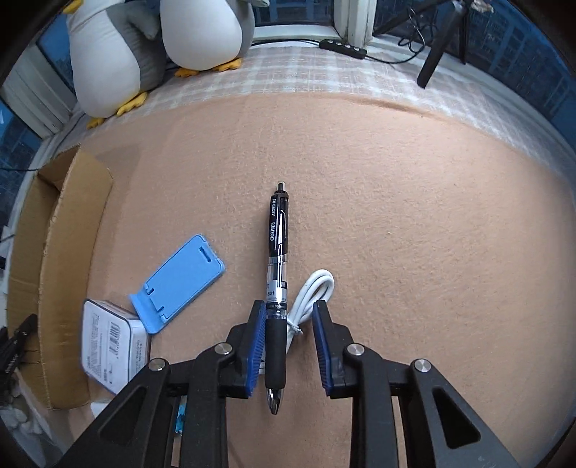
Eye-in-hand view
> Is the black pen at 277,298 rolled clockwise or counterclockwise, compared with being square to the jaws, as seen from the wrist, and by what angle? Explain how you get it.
Ends: upper 280,181; lower 275,414
Axis, lower to upper (right, down, forward): (0.01, -0.91, 0.40)
Fingers: (0.00, -0.18, 0.98)
Result: CW by 1 degree.
